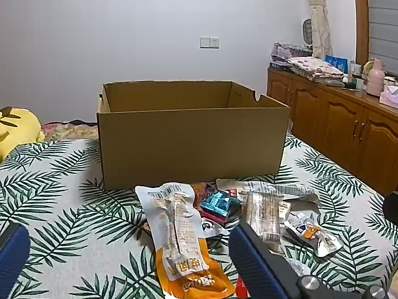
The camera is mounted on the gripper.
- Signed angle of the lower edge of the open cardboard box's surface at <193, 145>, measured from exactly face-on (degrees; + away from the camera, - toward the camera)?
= 26
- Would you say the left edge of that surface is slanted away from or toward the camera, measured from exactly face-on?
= toward
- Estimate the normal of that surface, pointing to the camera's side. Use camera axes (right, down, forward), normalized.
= (0.31, 0.44, -0.85)
